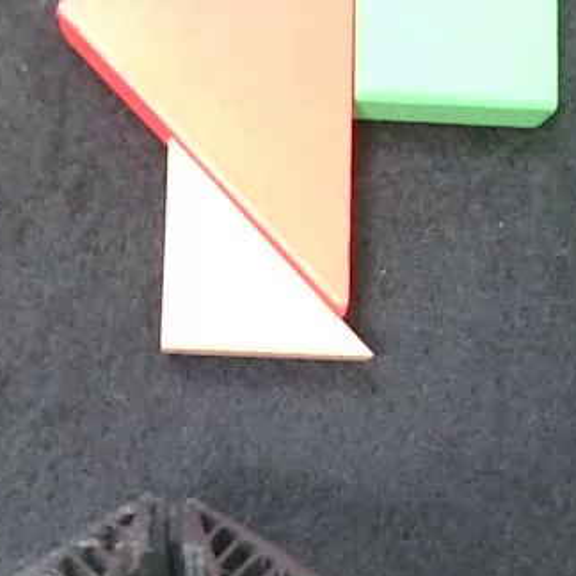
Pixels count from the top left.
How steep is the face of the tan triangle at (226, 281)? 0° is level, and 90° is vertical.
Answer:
1°.
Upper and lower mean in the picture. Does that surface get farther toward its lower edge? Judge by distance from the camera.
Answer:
No.
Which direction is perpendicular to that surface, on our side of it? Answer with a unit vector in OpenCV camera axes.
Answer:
(0.13, -0.23, -0.96)
